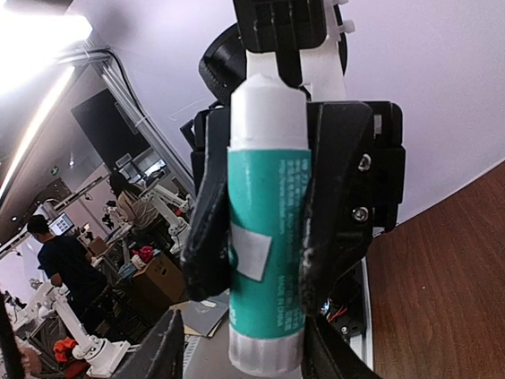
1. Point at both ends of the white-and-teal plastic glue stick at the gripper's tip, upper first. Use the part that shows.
[268, 74] and [261, 376]
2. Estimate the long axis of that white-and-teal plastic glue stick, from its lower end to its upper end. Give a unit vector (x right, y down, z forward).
[0.01, -1.00, -0.06]
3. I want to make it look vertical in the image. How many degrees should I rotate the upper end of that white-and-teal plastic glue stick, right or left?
Turn it 1° left.
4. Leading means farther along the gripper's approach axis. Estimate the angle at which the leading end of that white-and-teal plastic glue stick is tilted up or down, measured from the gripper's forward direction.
65° up.
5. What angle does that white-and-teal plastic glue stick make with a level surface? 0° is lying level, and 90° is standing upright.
50°.
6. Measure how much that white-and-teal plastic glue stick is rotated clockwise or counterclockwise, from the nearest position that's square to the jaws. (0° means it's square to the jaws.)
2° clockwise.
